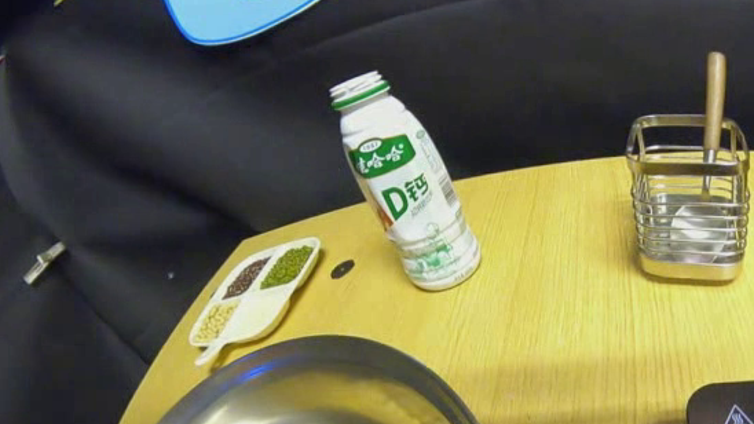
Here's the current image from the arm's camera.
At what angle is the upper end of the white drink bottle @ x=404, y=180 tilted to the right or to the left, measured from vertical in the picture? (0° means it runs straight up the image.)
Left by 27°
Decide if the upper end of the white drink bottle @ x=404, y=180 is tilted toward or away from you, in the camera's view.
Toward
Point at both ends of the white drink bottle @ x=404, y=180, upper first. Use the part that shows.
x=353, y=78 and x=458, y=285
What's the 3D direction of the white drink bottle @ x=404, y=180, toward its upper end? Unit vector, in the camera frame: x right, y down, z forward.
(-0.44, -0.87, -0.23)
